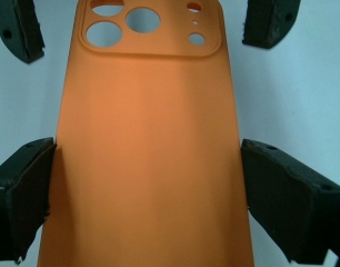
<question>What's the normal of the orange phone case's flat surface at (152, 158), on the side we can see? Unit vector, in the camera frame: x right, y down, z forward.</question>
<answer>x=0.19, y=-0.32, z=-0.93</answer>
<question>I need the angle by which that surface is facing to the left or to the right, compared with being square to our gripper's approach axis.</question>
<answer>0 degrees</answer>
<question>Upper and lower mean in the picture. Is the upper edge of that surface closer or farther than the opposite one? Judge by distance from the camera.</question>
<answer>Farther</answer>
